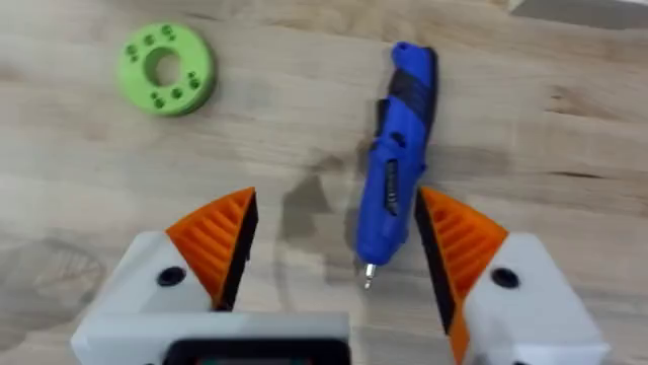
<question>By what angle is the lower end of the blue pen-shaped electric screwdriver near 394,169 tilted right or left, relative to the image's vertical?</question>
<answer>13° left</answer>
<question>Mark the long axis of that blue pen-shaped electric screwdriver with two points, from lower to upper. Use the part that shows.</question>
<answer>367,288 and 423,45</answer>
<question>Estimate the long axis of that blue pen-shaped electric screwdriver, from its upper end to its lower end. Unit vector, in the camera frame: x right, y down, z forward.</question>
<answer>(-0.23, 0.97, -0.02)</answer>
